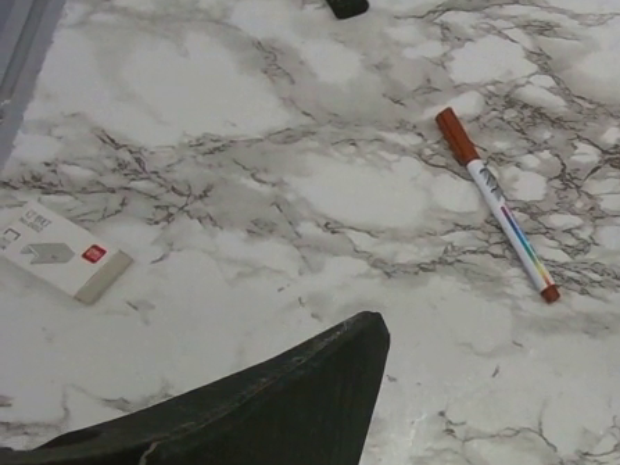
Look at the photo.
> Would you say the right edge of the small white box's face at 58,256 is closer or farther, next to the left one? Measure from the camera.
closer
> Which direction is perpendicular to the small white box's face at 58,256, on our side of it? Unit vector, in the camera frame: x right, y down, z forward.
[-0.30, -0.35, -0.89]
